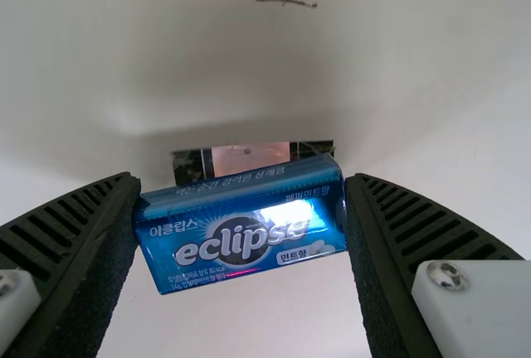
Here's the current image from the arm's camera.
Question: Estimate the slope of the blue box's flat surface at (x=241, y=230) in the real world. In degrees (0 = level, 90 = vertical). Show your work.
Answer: Normal (right, down, forward): x=0.12, y=0.38, z=-0.92
Up: x=0.07, y=0.44, z=-0.90
Result: 5°

